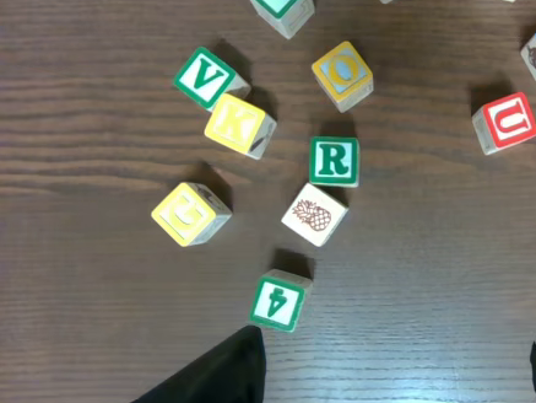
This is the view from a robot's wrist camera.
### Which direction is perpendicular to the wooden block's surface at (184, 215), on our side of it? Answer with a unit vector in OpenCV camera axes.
x=-0.26, y=-0.02, z=-0.96

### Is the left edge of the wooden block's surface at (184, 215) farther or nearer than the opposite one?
Farther.

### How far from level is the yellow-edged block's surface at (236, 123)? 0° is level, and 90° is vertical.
1°.

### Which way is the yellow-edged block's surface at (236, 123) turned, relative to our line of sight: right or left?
Left.

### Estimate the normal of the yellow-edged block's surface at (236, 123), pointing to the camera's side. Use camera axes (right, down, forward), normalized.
x=-0.26, y=0.00, z=-0.96

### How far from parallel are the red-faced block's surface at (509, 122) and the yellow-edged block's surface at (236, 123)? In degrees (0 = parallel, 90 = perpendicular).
1°.

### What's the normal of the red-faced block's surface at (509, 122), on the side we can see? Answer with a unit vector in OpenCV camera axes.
x=-0.27, y=-0.02, z=-0.96

